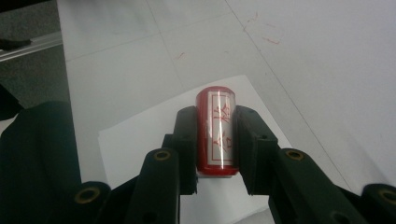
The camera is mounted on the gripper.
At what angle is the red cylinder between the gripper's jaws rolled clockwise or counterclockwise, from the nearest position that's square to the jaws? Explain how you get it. Ends: upper column 214, row 86; lower column 217, row 175
Axis, lower to upper (right, down, forward): [0.00, -0.93, 0.36]
Fingers: [-0.01, -0.31, 0.95]
Result: 0°
